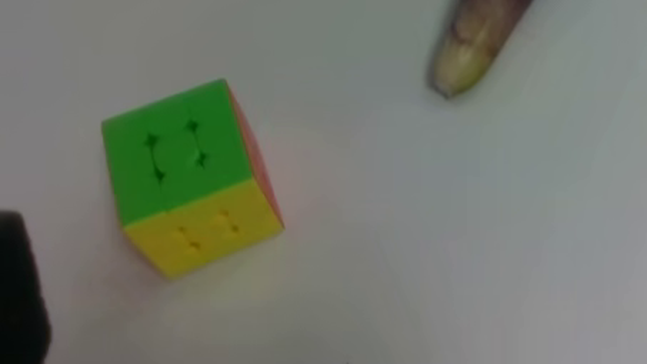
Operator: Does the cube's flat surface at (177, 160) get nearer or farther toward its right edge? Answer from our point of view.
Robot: nearer
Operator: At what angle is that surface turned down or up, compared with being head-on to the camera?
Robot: 31 degrees up
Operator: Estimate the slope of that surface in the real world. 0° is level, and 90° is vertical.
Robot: 1 degree
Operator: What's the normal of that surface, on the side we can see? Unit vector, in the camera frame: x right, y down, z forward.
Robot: [-0.19, -0.46, -0.87]
